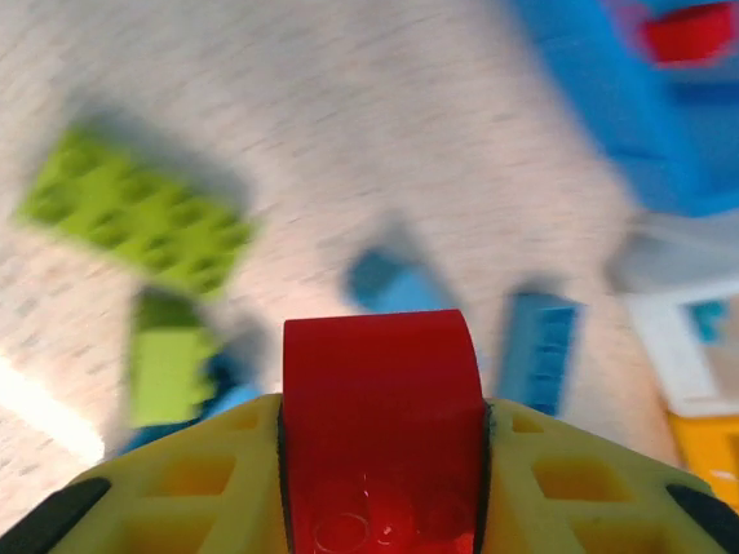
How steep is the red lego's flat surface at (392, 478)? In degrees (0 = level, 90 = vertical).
25 degrees

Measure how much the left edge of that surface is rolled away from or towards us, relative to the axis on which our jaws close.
Towards us by 7 degrees

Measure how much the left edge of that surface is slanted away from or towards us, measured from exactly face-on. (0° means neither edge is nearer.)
Towards us by 8 degrees

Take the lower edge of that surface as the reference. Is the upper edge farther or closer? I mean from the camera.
Closer

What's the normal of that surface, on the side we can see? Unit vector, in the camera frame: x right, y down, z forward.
(0.08, 0.13, -0.99)

